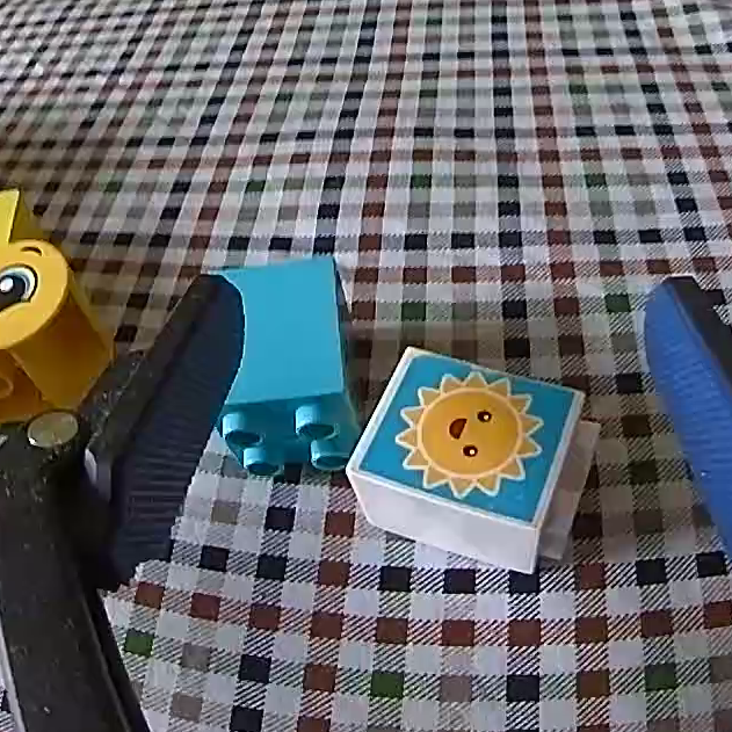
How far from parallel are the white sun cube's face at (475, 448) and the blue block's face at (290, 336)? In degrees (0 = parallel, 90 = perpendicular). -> 0°.
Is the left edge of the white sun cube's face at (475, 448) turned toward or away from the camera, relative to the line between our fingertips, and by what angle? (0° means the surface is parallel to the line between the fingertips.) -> 5° away.
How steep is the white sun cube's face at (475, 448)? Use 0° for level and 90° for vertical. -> 1°.
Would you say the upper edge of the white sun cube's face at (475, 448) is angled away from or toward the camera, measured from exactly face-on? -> Away.
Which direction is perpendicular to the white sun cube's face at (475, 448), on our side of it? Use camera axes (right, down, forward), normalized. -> (-0.16, -0.51, -0.84)
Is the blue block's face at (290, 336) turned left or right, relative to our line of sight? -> Left.
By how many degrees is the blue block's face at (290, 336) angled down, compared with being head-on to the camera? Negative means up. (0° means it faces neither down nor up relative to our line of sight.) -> -34
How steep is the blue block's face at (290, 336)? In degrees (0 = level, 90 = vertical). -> 0°.
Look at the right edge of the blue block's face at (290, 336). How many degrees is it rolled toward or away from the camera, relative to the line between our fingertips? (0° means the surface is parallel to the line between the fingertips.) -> 5° toward.
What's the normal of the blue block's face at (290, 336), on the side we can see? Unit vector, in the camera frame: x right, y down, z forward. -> (-0.15, -0.51, -0.84)
